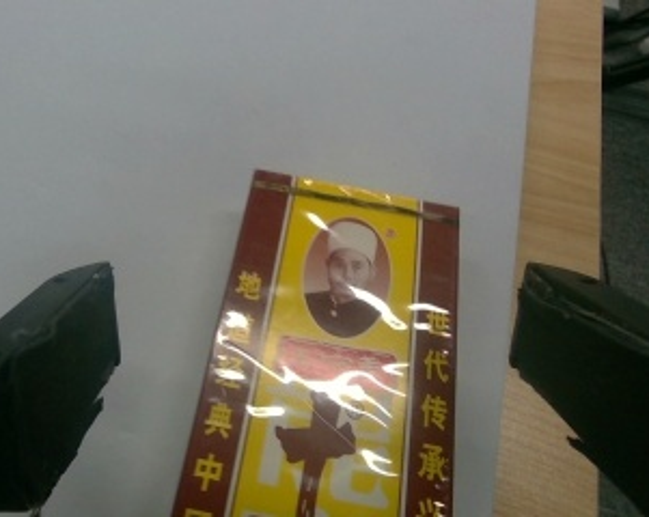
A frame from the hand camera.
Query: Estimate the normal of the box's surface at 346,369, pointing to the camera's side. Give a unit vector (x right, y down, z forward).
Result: (0.16, -0.41, -0.90)
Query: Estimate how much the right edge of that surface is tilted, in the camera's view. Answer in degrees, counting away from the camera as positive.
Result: 12
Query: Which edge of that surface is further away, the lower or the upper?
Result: The upper edge
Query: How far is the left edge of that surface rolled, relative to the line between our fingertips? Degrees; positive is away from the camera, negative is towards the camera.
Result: -3
